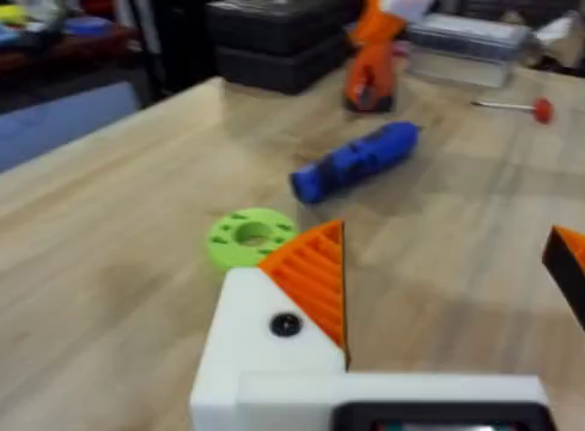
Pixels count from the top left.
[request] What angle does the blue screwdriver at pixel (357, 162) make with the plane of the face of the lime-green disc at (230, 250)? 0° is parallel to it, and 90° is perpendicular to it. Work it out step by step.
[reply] Ends: right (420, 130); left (295, 194)
Axis, left to right (right, down, forward): [0.80, -0.43, 0.42]
Other normal: [-0.08, -0.79, -0.61]
Result: 1°
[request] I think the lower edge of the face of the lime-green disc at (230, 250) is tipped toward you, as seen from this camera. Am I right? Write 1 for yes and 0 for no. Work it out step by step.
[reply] Normal (right, down, forward): [-0.08, -0.79, -0.61]
Result: 1
